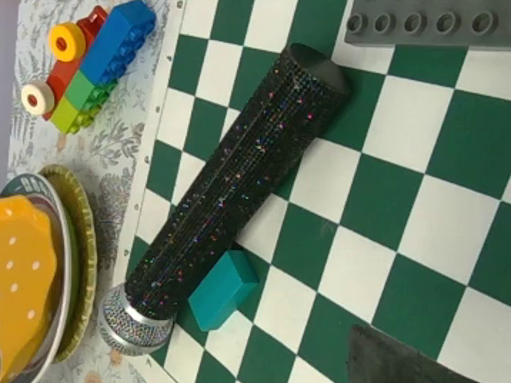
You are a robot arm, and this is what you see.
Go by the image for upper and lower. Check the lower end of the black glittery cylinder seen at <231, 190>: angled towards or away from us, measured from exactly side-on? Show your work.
Ends: lower <139, 312>; upper <329, 60>
Axis, upper to lower (right, down, forward): [-0.54, 0.69, 0.48]
Result: Away from us
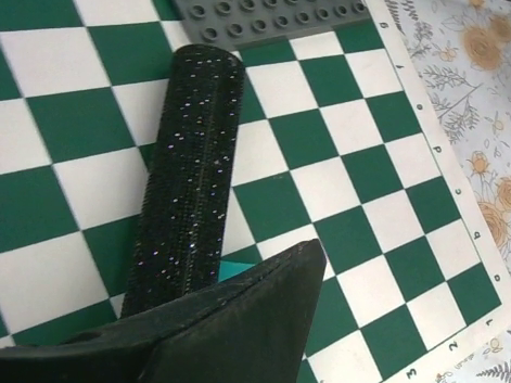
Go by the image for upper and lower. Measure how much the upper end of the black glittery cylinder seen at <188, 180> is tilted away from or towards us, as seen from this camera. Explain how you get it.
Ends: upper <211, 46>; lower <166, 318>
Axis, lower to upper (right, down, forward): [0.10, -0.94, 0.31]
Result: Away from us by 20 deg
